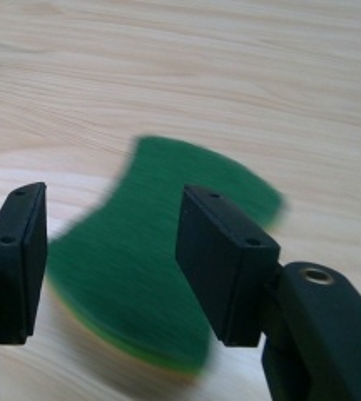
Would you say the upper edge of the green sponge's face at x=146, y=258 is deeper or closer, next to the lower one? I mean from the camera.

Deeper

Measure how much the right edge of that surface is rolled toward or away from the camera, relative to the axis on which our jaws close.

Toward by 2 degrees

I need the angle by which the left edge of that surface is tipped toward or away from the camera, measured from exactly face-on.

Toward by 8 degrees

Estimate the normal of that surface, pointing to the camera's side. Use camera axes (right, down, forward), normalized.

[0.18, -0.60, -0.78]

